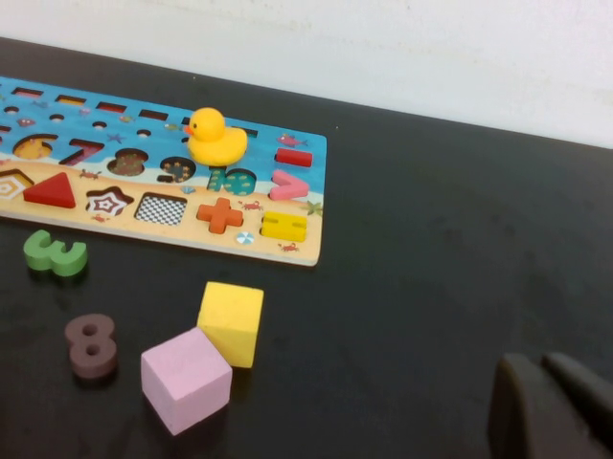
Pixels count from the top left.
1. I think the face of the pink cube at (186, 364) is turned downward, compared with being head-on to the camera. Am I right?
no
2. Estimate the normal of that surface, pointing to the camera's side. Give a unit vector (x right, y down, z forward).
x=0.21, y=-0.76, z=-0.62
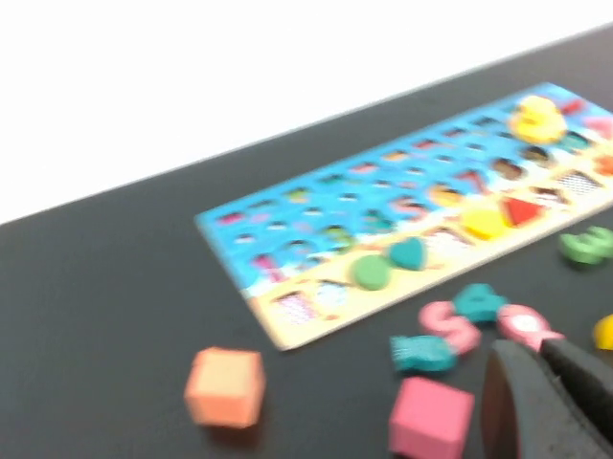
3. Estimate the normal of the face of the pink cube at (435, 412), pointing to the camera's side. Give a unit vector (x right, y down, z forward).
x=-0.04, y=-0.77, z=-0.64
